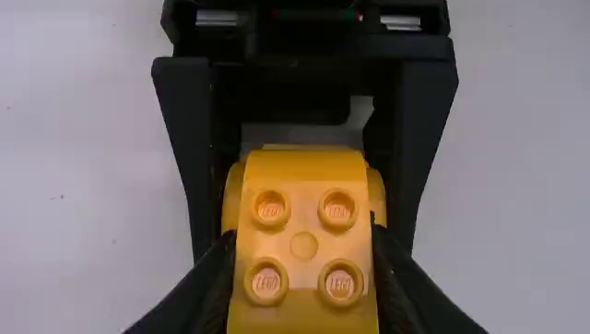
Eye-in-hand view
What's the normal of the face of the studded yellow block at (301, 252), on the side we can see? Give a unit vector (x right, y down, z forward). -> x=0.00, y=-0.35, z=-0.94
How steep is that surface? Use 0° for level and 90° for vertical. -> 9 degrees
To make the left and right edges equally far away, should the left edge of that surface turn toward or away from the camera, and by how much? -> turn it away from the camera by 1 degree
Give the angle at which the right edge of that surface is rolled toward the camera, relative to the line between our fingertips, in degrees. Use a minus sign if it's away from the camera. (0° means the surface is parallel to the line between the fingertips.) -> -1
